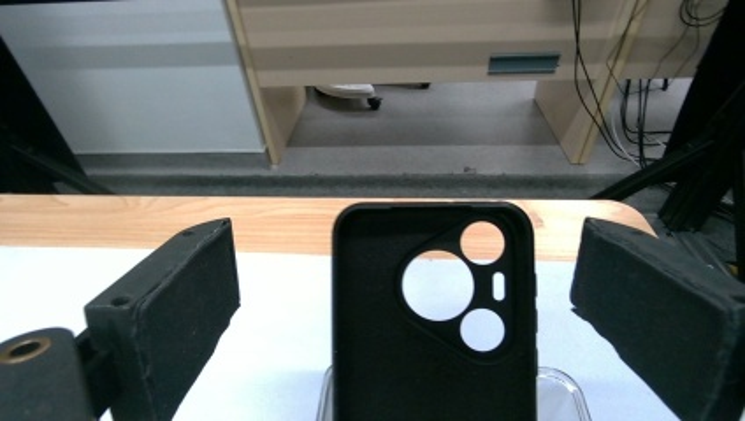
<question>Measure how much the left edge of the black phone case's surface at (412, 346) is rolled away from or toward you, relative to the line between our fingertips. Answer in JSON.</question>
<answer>{"direction": "away", "degrees": 3}</answer>
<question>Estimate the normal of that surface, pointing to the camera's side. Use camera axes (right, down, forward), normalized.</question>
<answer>(-0.04, -0.06, -1.00)</answer>
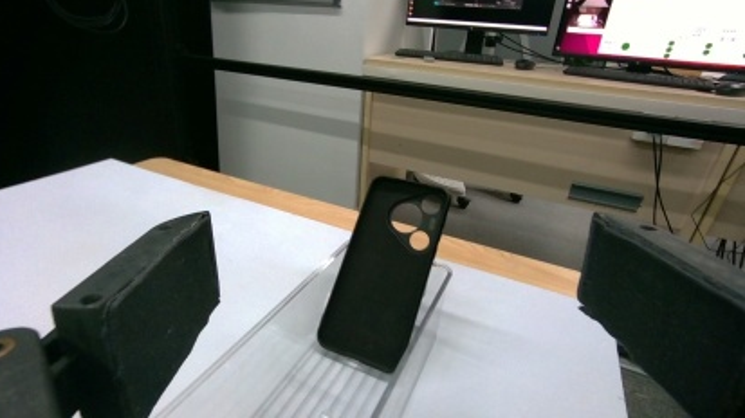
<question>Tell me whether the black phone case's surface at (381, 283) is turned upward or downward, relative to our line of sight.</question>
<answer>up</answer>
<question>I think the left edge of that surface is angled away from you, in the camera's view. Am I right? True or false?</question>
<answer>true</answer>
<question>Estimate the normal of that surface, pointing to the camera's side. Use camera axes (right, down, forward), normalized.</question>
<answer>(-0.22, -0.37, -0.90)</answer>
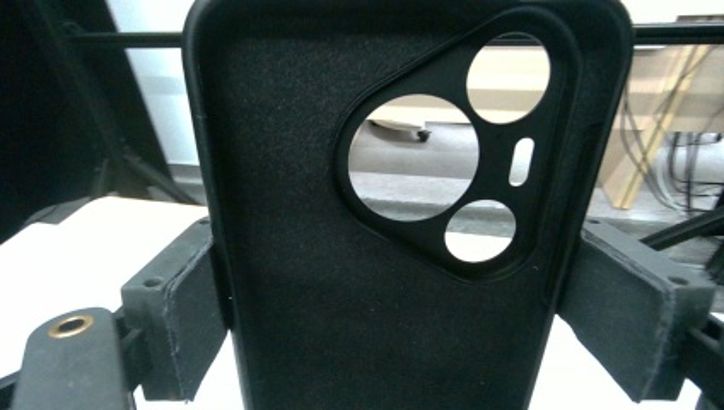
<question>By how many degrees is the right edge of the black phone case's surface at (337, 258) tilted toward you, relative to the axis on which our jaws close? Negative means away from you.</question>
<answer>-1</answer>
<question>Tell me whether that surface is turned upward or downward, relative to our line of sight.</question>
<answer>down</answer>
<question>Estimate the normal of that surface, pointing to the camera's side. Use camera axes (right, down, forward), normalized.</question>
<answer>(0.03, 0.38, -0.93)</answer>
